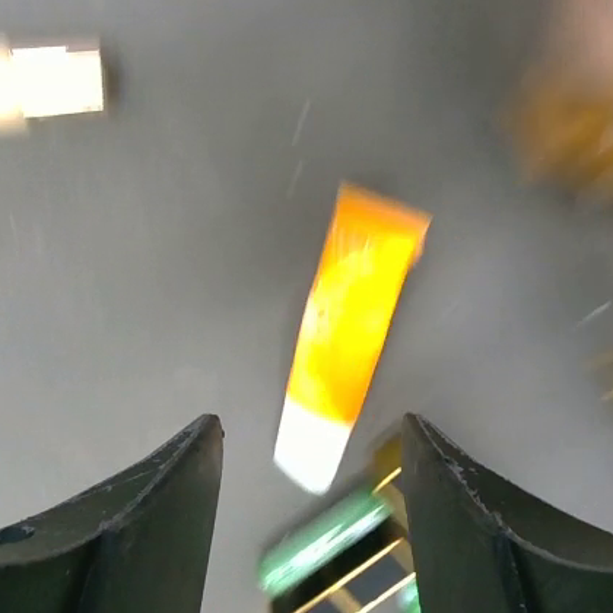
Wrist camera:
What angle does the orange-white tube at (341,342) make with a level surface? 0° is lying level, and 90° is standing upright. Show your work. Ends: upper (385,195); lower (296,488)
Axis, lower to upper (right, down, forward): (0.25, -0.92, -0.30)
Up: (0.09, 0.25, -0.96)
Result: 5°
